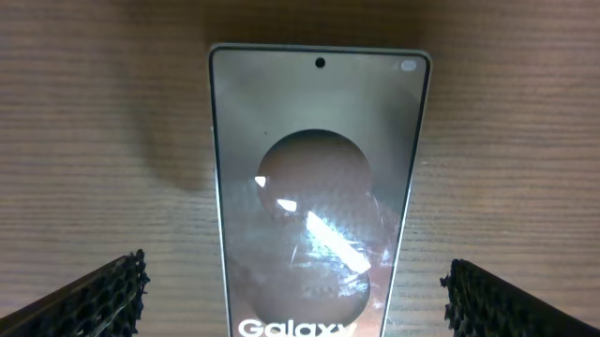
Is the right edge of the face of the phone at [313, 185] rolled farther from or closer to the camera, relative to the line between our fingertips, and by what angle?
Farther from the camera by 2 degrees
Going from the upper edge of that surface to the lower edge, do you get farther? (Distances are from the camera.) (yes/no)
Yes
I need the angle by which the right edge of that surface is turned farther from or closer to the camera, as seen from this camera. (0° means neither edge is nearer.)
Farther from the camera by 5 degrees
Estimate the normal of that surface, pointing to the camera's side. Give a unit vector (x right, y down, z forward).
[0.03, 0.37, -0.93]
